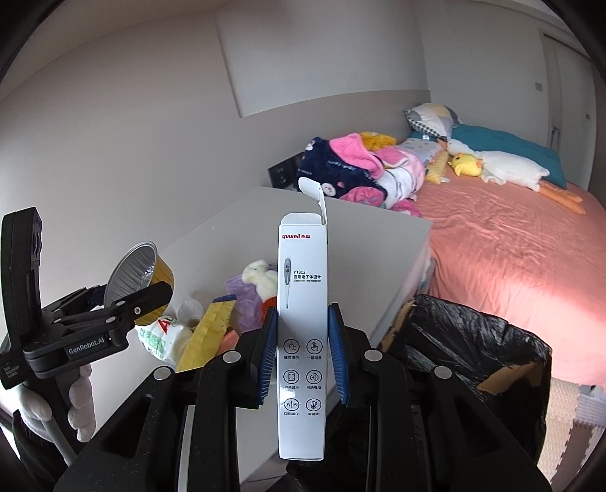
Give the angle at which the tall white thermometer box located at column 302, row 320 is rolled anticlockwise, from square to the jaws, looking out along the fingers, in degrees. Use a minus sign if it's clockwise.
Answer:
0
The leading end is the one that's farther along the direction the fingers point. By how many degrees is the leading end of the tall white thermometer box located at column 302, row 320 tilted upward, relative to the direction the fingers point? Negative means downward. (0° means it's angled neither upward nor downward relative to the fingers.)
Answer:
57
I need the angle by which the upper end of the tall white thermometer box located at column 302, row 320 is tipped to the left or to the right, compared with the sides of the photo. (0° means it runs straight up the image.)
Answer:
0 deg
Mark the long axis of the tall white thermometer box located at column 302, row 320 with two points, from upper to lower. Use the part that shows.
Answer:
column 302, row 177 and column 302, row 460
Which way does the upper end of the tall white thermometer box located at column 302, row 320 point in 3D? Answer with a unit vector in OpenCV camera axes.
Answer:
x=0.00, y=-0.94, z=0.34
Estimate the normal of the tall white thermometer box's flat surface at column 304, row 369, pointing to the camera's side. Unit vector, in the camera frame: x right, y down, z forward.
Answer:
x=0.02, y=-0.36, z=-0.93
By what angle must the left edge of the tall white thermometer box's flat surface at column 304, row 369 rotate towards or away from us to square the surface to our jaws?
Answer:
turn it away from us by 1 deg
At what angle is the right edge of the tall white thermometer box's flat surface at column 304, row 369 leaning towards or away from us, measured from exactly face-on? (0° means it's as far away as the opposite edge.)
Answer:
away by 1 deg
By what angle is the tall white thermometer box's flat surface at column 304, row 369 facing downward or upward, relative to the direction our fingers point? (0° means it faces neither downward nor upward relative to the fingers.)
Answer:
up by 34 deg
